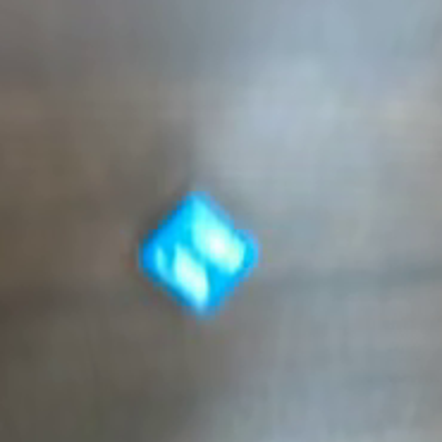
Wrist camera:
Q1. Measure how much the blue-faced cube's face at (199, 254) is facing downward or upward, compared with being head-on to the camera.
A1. downward by 8 deg

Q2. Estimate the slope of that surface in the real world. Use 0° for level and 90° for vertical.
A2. 1 deg

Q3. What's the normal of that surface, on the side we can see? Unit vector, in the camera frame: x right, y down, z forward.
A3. (0.02, 0.09, -1.00)

